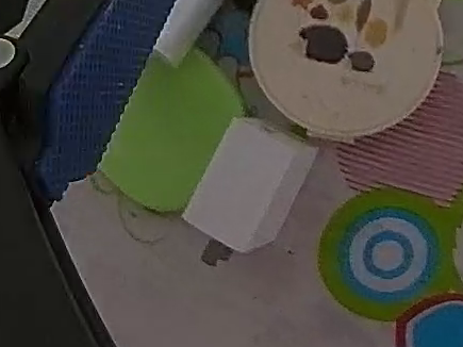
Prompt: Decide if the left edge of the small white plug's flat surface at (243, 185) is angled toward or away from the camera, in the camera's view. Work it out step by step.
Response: Normal (right, down, forward): (-0.37, 0.01, -0.93)
Result: away

